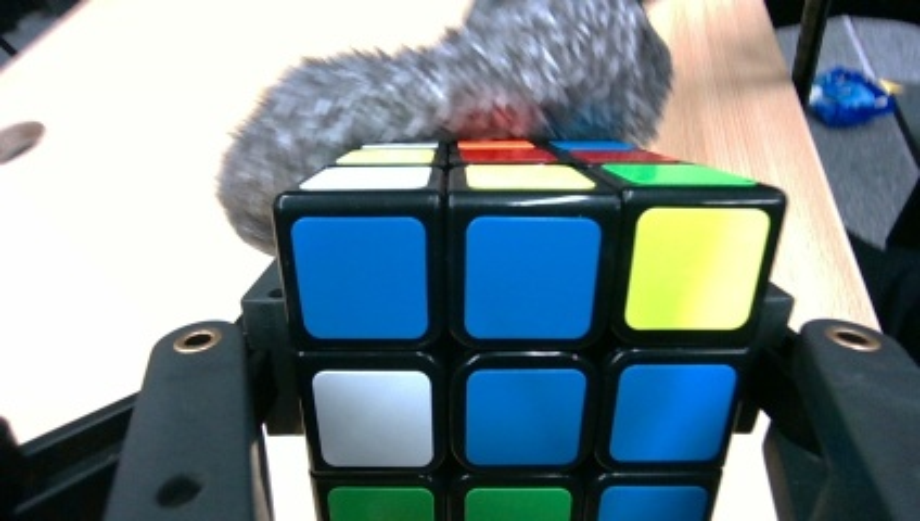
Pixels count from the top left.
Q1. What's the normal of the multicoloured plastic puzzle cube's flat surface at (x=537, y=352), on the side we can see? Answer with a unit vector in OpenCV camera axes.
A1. x=-0.01, y=0.33, z=-0.95

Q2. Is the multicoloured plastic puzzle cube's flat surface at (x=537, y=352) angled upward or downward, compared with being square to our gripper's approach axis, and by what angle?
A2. Downward by 2 deg.

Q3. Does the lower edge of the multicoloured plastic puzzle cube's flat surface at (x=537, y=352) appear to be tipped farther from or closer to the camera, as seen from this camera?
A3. Farther from the camera.

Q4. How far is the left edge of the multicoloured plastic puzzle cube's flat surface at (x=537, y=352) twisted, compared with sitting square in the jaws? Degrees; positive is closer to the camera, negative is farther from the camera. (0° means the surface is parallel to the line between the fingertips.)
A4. -1

